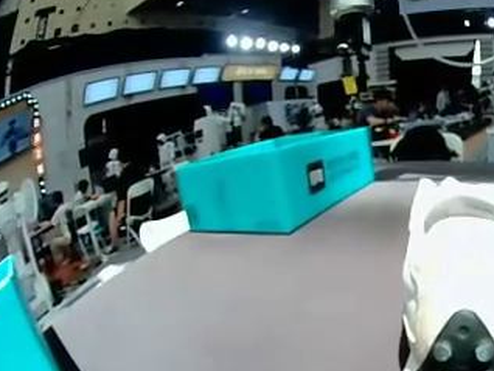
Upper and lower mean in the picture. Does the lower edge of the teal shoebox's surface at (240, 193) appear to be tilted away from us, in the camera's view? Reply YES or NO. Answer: YES
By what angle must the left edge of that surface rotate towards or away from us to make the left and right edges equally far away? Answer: turn it 46 degrees towards us
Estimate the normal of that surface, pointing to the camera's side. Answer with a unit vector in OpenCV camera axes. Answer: (-0.68, 0.26, -0.69)
